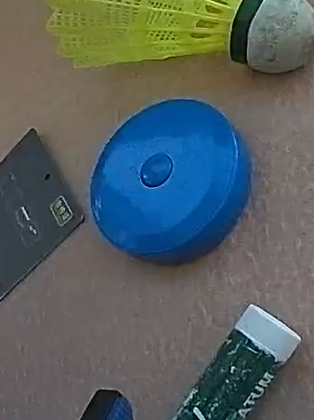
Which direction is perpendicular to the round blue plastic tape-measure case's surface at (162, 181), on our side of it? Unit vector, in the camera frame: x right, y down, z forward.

(-0.49, -0.32, -0.81)

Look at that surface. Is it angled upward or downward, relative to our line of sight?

Up

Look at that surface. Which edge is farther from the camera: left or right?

Left

